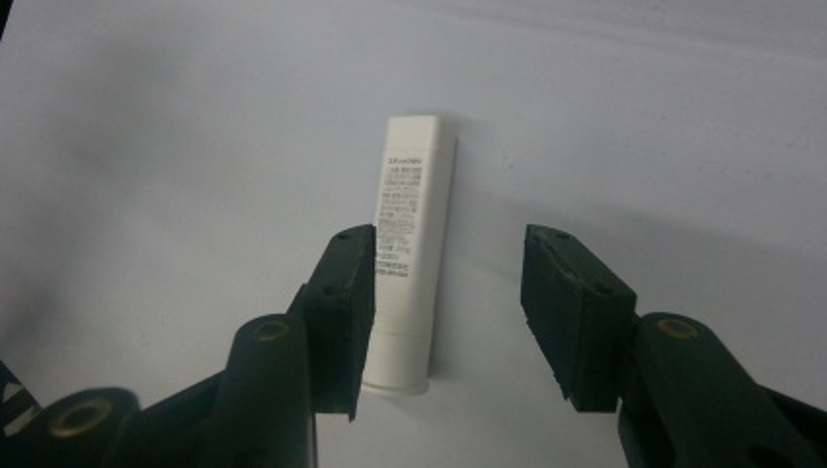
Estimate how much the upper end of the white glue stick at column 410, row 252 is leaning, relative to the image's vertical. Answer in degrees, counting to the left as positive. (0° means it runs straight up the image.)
-4
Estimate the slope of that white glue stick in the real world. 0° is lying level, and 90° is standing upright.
4°
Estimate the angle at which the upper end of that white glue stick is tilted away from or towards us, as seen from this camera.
Away from us by 5°
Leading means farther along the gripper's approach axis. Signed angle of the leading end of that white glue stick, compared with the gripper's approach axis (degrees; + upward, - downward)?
65
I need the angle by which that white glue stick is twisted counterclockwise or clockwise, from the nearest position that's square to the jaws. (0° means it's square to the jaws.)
Clockwise by 4°
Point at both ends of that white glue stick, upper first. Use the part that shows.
column 419, row 114 and column 401, row 395
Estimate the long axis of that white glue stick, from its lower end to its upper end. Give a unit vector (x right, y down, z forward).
x=0.06, y=-0.99, z=0.12
